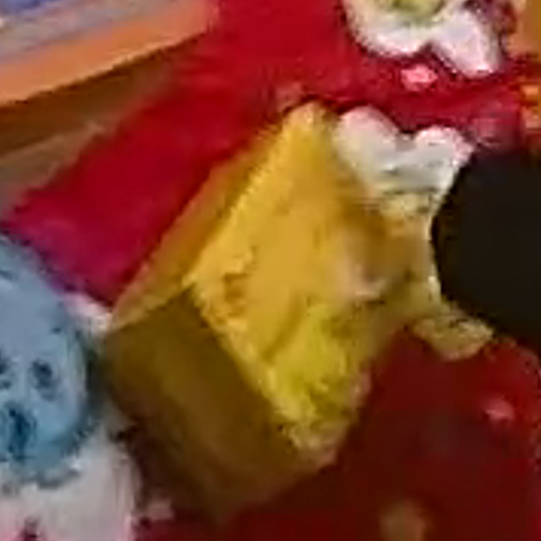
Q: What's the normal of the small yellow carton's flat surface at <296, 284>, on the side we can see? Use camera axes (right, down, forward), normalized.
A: (0.72, -0.41, -0.55)
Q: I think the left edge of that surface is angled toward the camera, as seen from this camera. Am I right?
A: yes
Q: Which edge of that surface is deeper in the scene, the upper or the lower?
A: the upper edge
